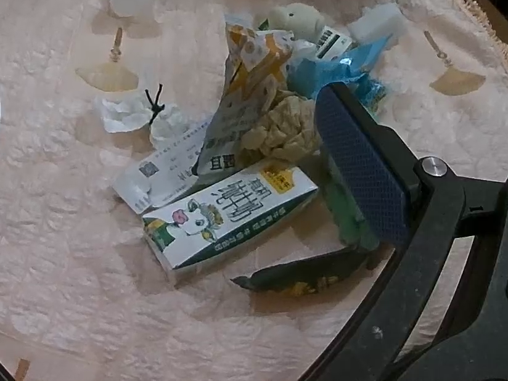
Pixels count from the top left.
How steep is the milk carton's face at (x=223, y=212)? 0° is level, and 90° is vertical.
5 degrees
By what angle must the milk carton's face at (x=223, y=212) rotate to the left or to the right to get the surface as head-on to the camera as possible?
turn it 4 degrees left
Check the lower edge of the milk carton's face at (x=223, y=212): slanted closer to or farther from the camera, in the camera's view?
closer
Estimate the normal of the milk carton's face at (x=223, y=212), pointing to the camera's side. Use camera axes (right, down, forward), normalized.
[0.12, -0.52, -0.85]
